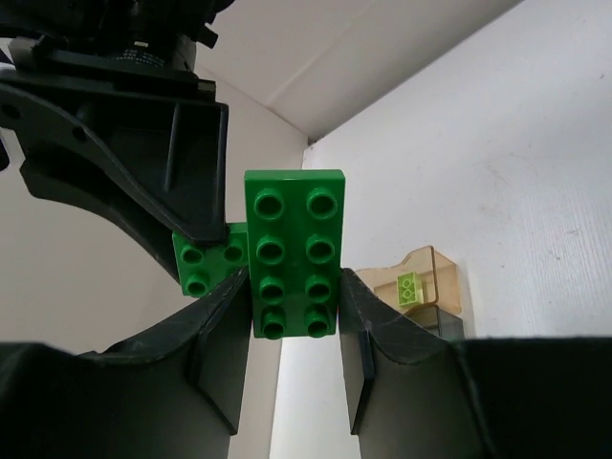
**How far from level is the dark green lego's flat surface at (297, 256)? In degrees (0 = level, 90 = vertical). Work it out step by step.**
Normal (right, down, forward): x=0.08, y=0.42, z=-0.90
Up: x=-0.75, y=-0.36, z=-0.55
Result: 73°

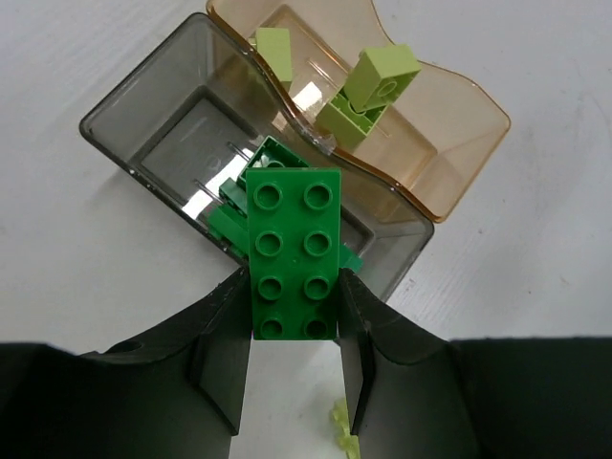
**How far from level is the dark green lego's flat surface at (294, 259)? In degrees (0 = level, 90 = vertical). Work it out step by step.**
Normal (right, down, forward): x=0.03, y=0.22, z=-0.98
Up: x=0.25, y=-0.07, z=-0.97
Result: 20°

